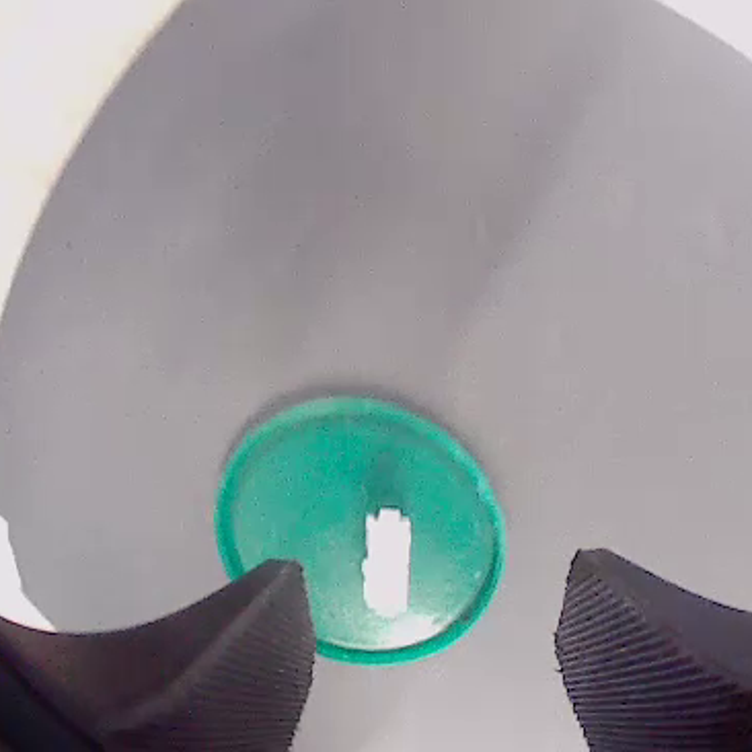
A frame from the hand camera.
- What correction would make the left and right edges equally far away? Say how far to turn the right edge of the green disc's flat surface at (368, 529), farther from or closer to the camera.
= turn it 3° farther from the camera
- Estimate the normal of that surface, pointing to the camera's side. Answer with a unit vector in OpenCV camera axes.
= x=-0.04, y=-0.10, z=-0.99
